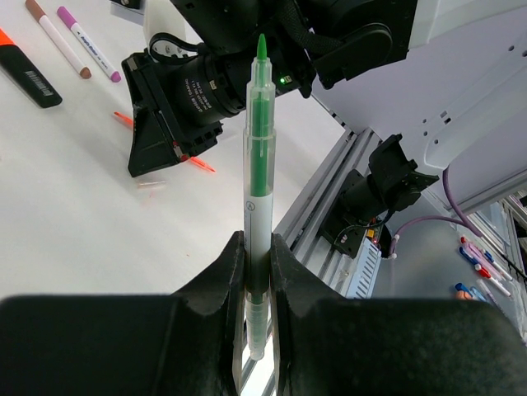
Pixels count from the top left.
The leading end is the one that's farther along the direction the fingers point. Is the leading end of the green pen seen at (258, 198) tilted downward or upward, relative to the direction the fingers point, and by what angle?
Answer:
65 deg up
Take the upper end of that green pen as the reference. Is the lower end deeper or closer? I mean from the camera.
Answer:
Deeper
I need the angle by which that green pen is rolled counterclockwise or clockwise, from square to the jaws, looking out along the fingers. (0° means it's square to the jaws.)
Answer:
1 deg CW
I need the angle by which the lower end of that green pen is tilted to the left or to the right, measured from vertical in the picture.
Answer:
1 deg left
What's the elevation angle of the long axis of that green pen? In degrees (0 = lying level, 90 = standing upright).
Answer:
49 deg
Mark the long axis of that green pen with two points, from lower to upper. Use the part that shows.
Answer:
(255, 360) and (262, 35)
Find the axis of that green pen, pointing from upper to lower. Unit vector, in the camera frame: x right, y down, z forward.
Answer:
x=-0.02, y=0.91, z=0.41
